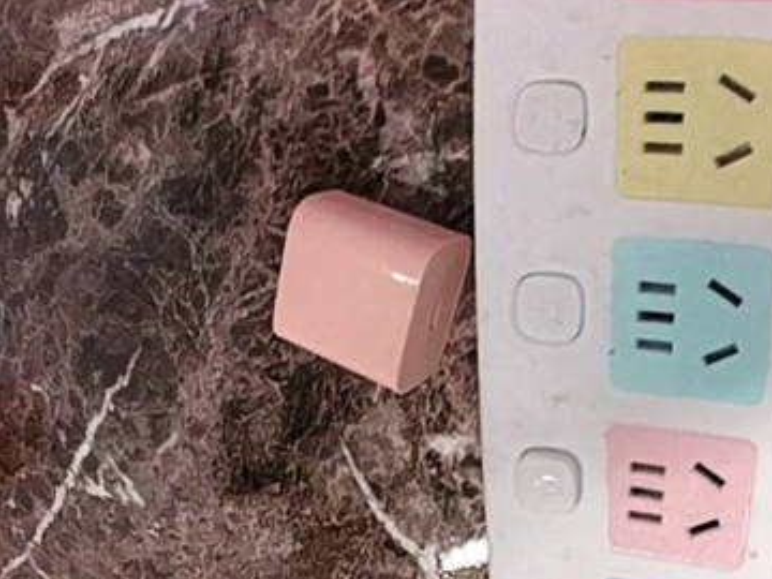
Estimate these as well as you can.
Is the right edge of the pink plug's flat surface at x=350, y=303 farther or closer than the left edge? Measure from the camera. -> closer
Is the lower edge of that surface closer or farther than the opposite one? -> farther
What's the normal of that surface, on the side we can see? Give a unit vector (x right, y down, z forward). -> (-0.51, 0.20, -0.83)
